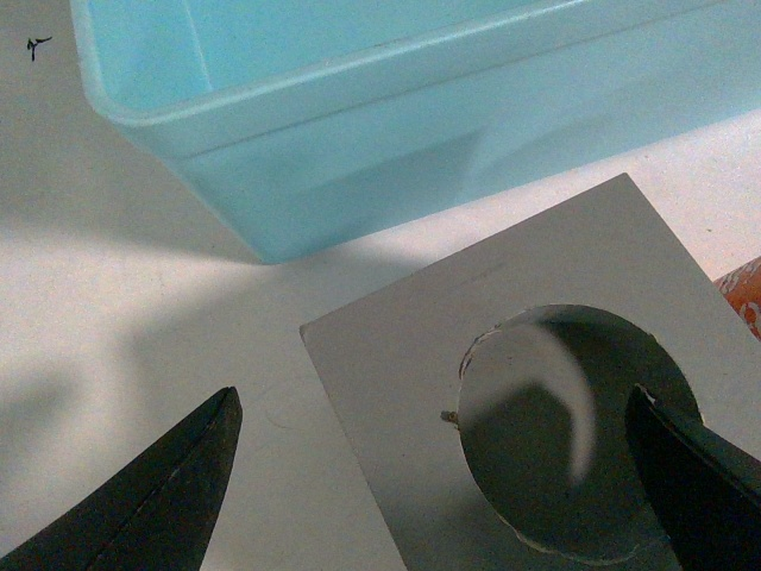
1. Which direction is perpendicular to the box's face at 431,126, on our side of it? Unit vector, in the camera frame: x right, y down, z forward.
[0.33, 0.92, -0.24]
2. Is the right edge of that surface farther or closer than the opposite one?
farther
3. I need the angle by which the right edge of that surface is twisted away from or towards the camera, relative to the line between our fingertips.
away from the camera by 20 deg
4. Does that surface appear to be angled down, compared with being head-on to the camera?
yes
